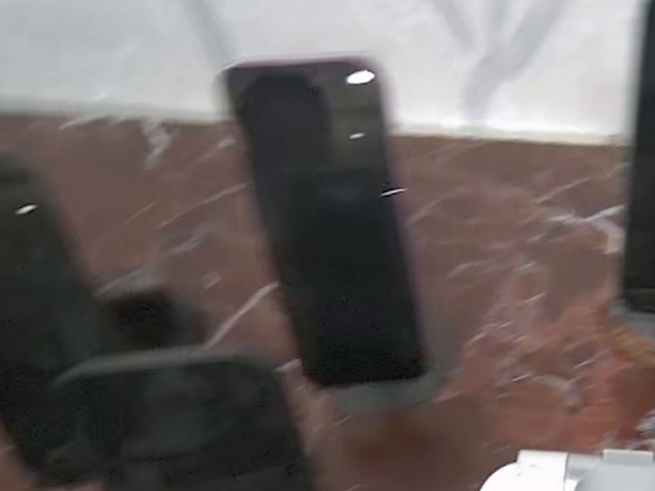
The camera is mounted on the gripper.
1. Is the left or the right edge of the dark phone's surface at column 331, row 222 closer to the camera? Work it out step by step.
Normal (right, down, forward): (-0.23, 0.30, -0.93)
Result: right
